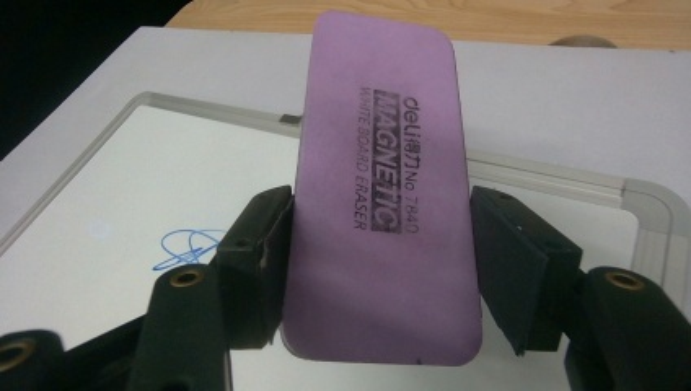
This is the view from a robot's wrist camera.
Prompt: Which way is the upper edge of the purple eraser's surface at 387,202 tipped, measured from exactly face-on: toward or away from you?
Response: away

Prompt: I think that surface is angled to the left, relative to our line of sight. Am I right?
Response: no

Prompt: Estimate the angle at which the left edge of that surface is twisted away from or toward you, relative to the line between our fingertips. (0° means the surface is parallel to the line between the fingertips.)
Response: toward by 5°

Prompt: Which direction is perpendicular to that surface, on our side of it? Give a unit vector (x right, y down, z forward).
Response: [0.09, -0.33, -0.94]

